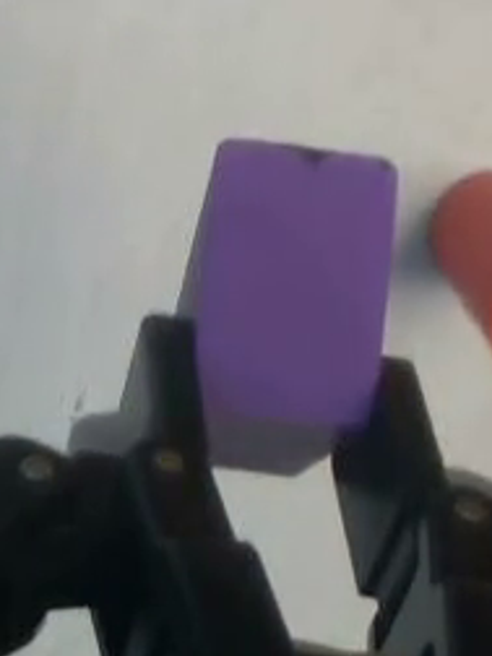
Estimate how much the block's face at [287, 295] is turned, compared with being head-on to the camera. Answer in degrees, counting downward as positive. -26
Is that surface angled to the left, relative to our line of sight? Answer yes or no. no
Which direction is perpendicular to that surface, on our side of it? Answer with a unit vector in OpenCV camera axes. (0.12, -0.41, -0.90)
